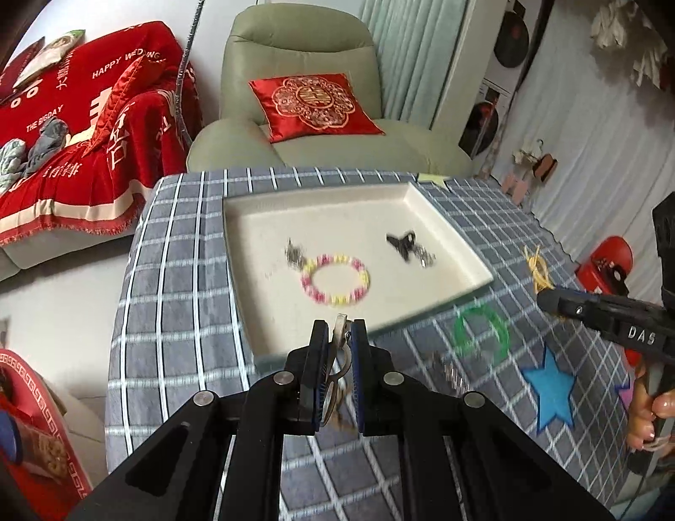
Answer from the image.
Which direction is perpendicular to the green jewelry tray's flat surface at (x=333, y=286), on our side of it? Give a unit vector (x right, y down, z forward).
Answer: [0.18, -0.68, -0.72]
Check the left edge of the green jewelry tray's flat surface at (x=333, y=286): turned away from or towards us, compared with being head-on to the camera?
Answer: Towards
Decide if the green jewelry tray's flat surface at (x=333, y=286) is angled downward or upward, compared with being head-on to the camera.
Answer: Up
